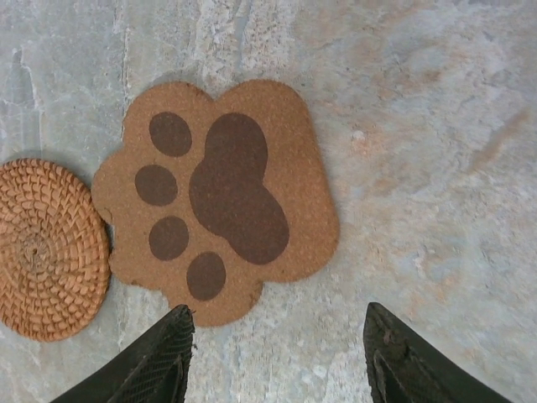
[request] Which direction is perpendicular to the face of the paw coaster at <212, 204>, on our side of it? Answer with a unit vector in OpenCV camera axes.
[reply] x=-0.28, y=0.07, z=-0.96
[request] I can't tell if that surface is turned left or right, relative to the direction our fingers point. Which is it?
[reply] left
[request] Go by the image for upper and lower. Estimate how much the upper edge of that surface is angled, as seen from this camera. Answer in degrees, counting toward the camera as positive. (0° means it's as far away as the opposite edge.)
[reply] 5
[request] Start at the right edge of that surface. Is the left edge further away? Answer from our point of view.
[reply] yes
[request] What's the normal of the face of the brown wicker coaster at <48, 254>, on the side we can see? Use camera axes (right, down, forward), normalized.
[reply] x=-0.30, y=0.08, z=-0.95
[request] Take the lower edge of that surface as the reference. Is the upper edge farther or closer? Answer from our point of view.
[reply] closer
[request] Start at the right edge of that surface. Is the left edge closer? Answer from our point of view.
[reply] no
